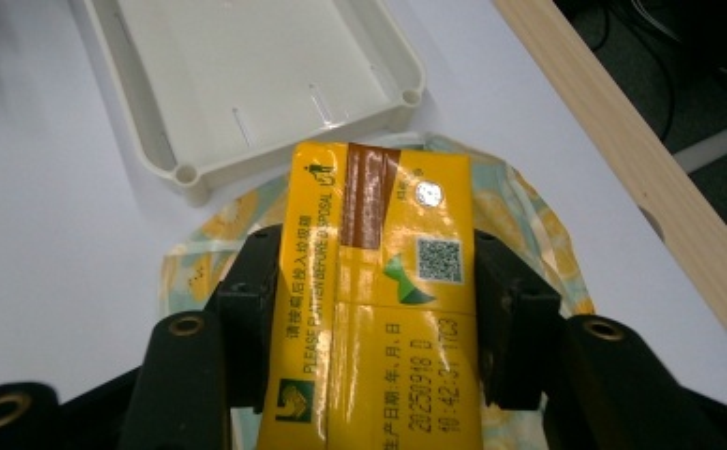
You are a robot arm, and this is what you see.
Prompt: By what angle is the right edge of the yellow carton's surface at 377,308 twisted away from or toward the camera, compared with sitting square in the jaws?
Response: 0°.

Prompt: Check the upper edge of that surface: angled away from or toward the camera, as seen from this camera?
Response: Away.

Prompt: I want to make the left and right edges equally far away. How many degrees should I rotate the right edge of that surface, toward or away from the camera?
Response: Turn it 7° toward the camera.

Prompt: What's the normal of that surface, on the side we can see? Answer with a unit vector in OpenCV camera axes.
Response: (0.08, -0.37, -0.92)

